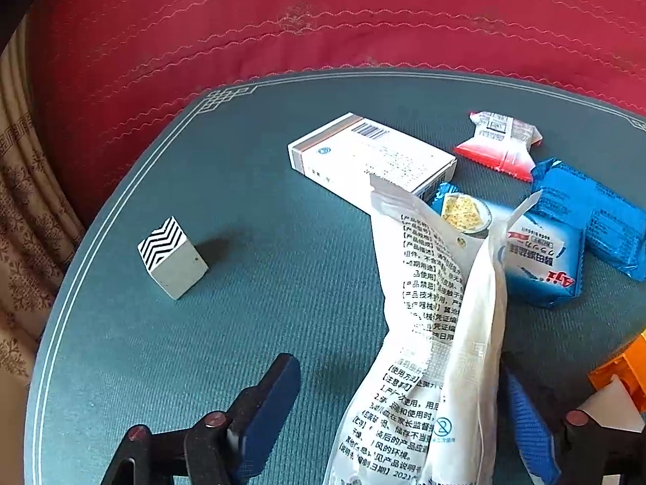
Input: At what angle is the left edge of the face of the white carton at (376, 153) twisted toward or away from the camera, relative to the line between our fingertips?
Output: 0°
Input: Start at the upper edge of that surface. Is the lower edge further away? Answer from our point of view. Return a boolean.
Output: false
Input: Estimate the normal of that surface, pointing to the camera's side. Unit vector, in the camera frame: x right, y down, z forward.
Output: x=-0.17, y=-0.63, z=-0.76
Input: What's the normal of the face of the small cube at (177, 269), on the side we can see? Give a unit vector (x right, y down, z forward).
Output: x=0.64, y=0.50, z=-0.58
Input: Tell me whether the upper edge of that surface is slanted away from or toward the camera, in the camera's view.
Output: toward the camera
